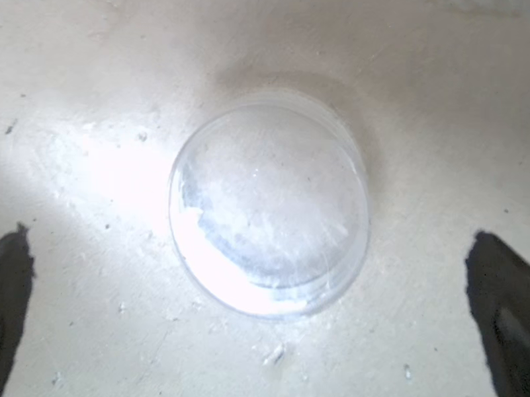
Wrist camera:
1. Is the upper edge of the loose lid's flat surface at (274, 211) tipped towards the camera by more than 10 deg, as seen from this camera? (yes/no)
Yes
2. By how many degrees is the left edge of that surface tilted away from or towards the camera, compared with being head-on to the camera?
Away from the camera by 7 deg
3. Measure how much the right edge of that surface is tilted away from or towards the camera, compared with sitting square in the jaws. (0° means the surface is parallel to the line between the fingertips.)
Towards the camera by 9 deg
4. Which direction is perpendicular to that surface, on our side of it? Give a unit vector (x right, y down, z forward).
x=-0.13, y=0.40, z=-0.91
